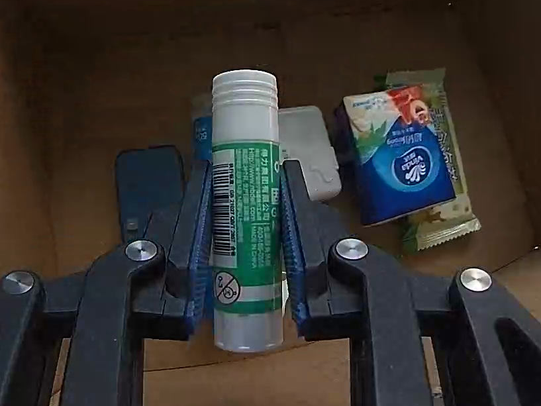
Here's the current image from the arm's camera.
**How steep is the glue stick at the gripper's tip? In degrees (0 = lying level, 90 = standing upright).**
10 degrees.

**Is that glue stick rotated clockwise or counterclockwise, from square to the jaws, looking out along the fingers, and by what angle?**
1 degree CCW.

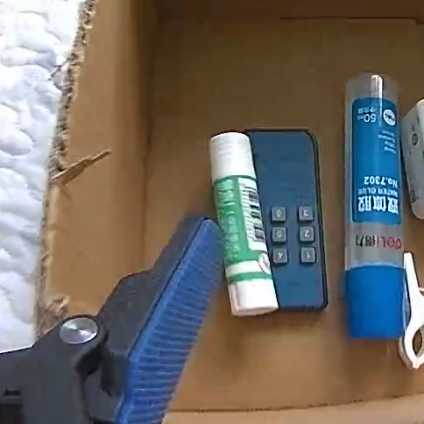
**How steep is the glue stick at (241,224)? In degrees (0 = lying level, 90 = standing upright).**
7 degrees.

